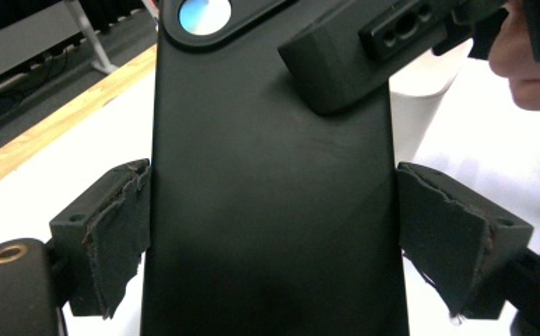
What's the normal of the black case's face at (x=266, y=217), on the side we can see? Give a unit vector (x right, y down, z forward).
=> (0.01, -0.08, -1.00)
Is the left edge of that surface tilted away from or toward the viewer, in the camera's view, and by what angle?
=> 0 deg
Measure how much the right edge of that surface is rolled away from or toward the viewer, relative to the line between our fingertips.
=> 5 deg toward the viewer
